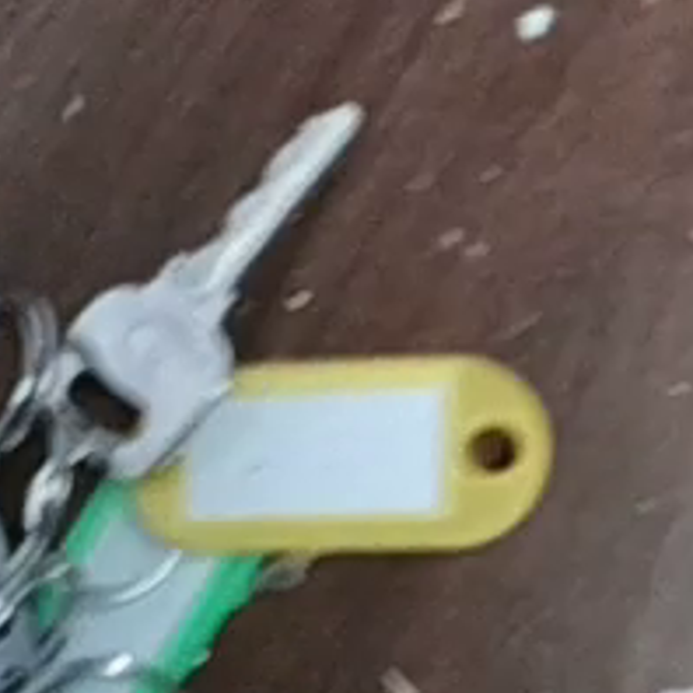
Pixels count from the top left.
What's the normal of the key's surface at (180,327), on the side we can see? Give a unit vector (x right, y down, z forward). [-0.12, -0.29, -0.95]
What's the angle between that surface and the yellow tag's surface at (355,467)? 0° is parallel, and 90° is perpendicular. 2 deg
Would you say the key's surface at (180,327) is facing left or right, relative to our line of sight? left
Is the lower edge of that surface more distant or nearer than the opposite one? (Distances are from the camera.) nearer
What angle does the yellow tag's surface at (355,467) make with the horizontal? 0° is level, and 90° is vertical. 2 deg
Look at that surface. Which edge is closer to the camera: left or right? right
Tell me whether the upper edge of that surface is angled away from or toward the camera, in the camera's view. away
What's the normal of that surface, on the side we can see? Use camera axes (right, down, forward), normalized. [-0.15, -0.27, -0.95]
